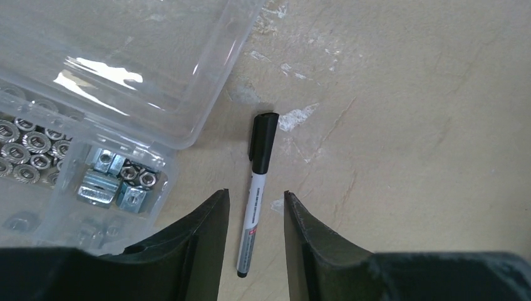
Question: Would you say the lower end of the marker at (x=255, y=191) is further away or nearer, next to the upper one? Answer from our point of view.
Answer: Further away

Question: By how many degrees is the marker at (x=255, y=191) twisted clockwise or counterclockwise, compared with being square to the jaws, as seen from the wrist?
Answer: 9 degrees CW

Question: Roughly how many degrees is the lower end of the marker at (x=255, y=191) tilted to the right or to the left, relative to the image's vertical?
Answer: 8 degrees left

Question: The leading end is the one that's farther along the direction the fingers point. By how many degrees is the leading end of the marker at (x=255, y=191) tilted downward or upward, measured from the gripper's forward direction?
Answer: 66 degrees up

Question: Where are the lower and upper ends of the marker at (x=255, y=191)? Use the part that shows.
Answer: (x=242, y=277) and (x=267, y=111)

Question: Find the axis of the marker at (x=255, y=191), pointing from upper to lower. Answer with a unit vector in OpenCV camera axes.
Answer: x=-0.14, y=0.90, z=0.40

